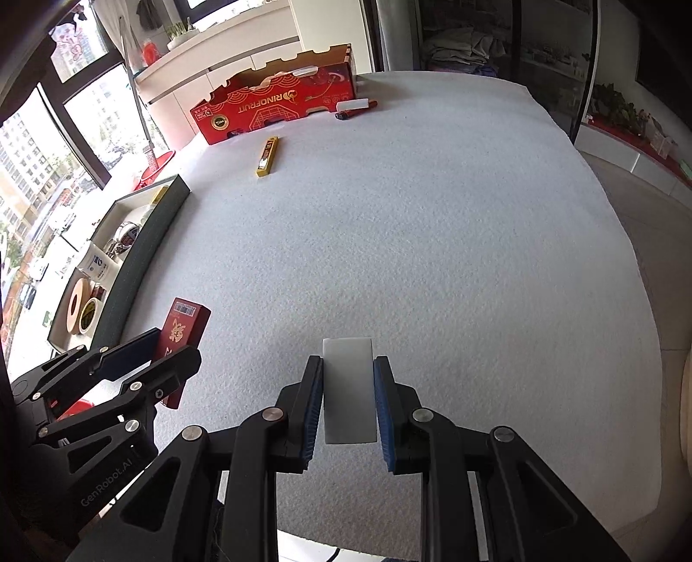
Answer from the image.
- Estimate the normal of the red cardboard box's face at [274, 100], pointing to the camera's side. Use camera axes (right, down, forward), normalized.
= (-0.02, 0.87, -0.49)
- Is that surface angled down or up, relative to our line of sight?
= down
